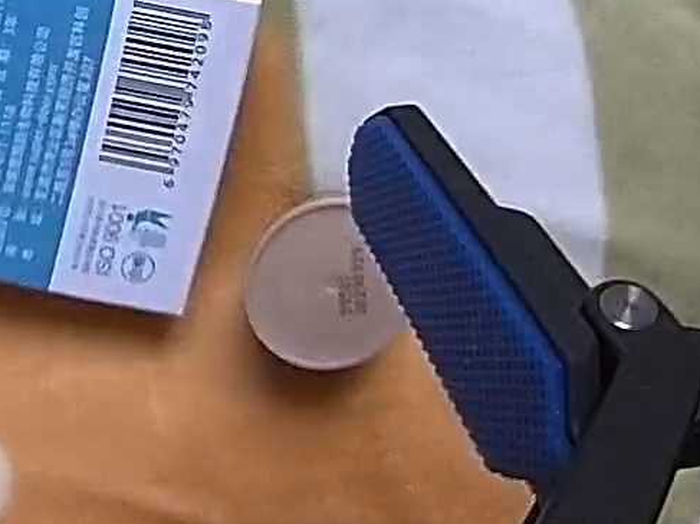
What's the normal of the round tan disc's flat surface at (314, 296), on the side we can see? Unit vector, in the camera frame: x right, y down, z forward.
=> [0.22, 0.09, -0.97]
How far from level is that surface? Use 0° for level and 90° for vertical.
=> 9°
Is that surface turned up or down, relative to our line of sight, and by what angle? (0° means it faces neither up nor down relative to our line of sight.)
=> 7° down
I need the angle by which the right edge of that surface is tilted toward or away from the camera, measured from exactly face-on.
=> 10° away from the camera
